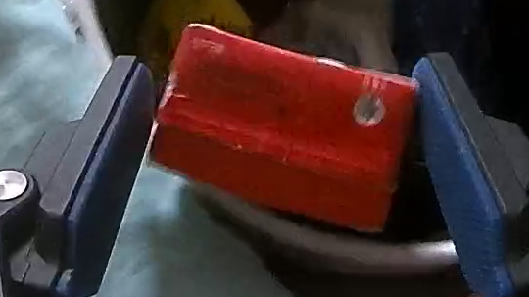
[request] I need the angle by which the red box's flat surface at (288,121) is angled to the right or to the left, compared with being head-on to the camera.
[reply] left by 3 deg
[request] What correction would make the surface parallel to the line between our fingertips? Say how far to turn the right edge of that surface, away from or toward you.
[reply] turn it away from me by 4 deg
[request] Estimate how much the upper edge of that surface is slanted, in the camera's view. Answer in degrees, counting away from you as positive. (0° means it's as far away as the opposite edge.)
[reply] -2
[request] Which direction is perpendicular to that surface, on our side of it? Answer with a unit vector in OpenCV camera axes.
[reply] (-0.09, 0.08, -0.99)
